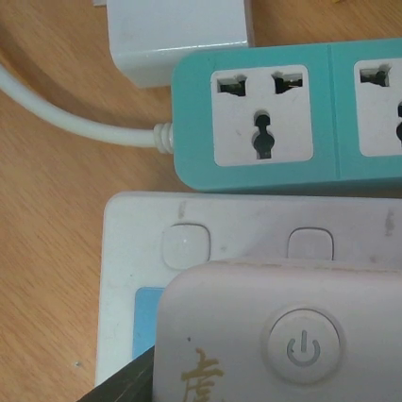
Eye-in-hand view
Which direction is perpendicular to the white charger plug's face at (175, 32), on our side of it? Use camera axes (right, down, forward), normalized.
x=-0.28, y=-0.11, z=-0.95

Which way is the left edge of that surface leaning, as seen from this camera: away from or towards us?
Away

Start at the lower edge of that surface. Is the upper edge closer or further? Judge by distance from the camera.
Further

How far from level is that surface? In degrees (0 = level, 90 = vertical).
1°

